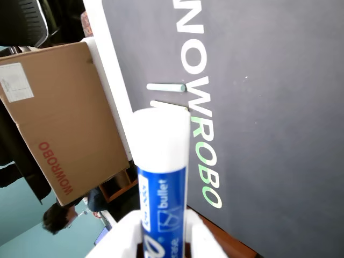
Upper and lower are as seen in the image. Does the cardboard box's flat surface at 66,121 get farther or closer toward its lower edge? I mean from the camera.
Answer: farther
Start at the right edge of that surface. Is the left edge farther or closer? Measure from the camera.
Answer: closer
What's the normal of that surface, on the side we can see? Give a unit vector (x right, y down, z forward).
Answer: x=0.68, y=0.19, z=-0.71
